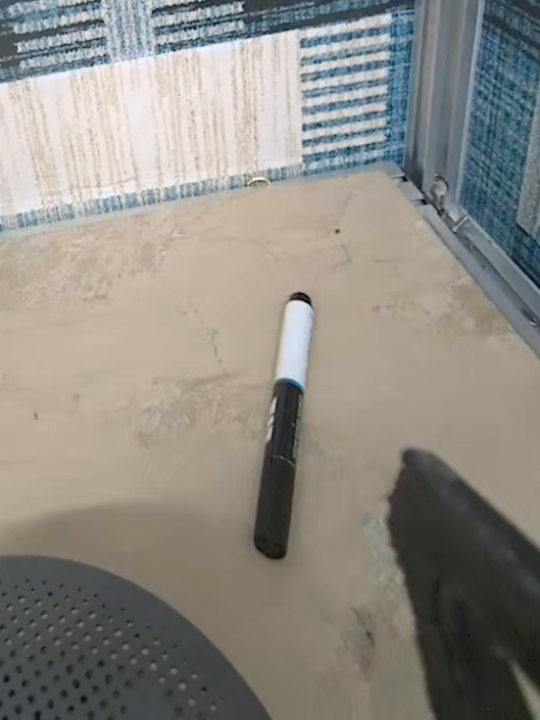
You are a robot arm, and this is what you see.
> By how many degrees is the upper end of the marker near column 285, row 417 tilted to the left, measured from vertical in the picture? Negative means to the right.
-7
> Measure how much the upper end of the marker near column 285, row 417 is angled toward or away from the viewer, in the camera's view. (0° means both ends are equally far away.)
37 degrees away from the viewer
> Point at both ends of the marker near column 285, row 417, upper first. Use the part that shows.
column 300, row 292 and column 268, row 557
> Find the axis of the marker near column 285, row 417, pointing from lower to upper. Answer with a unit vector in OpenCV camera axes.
(0.15, -0.76, 0.63)
